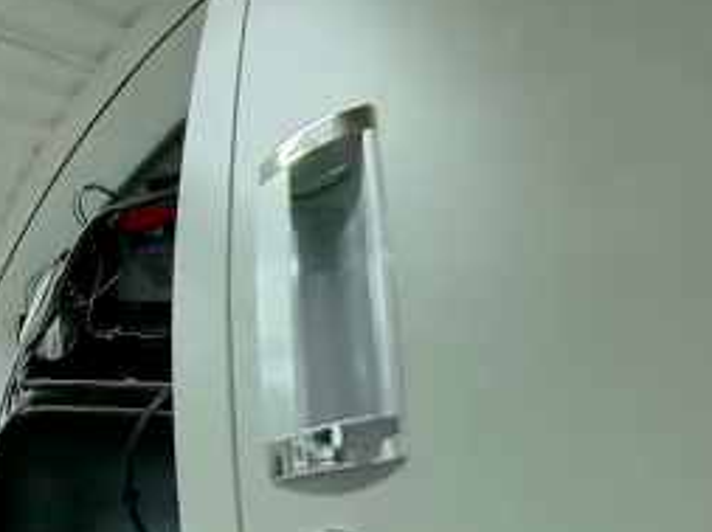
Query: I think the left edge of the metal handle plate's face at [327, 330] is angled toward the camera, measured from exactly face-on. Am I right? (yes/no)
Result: No
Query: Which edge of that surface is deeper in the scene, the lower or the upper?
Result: Upper
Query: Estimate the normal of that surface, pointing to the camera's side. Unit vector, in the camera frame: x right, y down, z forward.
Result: (-0.55, -0.42, -0.73)
